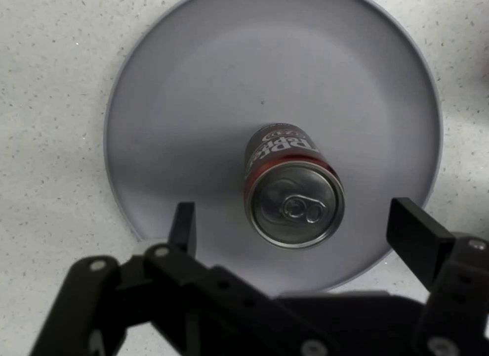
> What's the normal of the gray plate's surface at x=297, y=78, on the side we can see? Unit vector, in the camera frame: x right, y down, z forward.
[-0.02, 0.32, -0.95]
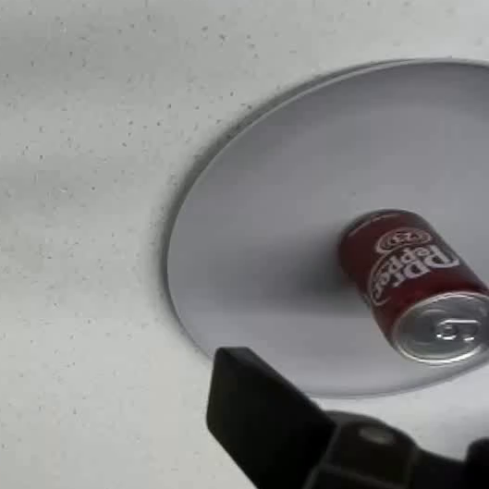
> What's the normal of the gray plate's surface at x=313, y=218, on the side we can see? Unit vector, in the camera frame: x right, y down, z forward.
[0.19, 0.48, -0.86]
